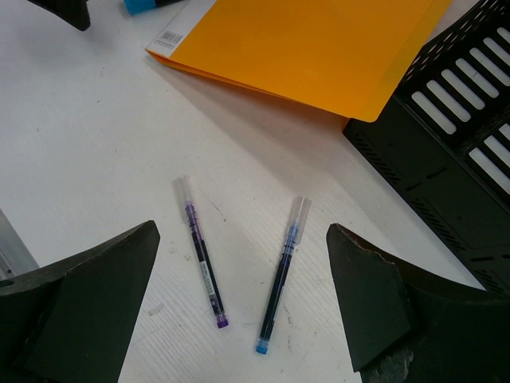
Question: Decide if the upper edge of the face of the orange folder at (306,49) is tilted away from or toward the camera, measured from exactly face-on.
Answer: Away

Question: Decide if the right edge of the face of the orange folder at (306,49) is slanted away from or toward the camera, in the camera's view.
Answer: Toward

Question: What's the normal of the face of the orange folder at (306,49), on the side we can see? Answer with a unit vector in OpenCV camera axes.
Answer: (-0.24, -0.46, -0.85)

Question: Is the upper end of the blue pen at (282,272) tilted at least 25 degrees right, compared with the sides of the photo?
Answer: Nope

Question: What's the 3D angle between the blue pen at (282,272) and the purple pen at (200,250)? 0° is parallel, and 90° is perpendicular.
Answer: 37 degrees

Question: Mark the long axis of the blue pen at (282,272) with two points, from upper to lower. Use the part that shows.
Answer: (304,197) and (259,353)

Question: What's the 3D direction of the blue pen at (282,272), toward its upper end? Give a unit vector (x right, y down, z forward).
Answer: (0.30, -0.90, 0.32)

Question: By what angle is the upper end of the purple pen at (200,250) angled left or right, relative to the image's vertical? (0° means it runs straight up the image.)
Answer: Left by 17 degrees

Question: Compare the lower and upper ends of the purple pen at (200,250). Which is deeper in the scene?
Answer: Upper

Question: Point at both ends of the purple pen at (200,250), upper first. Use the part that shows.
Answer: (179,177) and (223,327)

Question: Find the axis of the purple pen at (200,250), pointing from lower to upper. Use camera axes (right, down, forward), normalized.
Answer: (-0.33, -0.89, 0.32)

